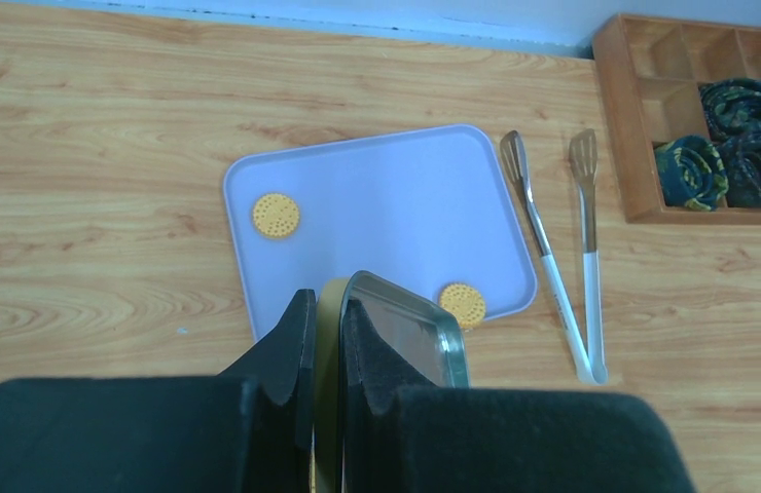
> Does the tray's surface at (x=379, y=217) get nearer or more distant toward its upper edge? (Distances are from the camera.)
More distant.
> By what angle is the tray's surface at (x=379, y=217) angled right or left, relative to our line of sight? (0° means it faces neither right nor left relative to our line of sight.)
Right by 16 degrees.
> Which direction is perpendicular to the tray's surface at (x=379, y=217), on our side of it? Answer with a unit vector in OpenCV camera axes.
(0.27, -0.24, -0.93)
